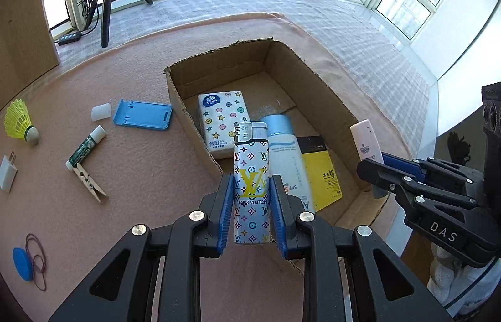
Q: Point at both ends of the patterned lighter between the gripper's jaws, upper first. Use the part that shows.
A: x=251, y=121 and x=252, y=244
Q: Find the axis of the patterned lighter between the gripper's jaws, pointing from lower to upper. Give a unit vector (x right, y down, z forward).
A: [0.00, -0.98, 0.22]
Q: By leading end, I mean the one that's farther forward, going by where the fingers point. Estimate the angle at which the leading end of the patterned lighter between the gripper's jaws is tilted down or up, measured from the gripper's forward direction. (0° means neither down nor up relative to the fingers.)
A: 52° up
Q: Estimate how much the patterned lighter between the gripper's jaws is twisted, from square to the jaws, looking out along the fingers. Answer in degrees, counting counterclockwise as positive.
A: 0
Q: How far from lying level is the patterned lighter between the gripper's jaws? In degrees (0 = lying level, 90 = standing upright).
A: 8°
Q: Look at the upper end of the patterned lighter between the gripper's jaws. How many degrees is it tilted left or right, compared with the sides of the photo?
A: 0°
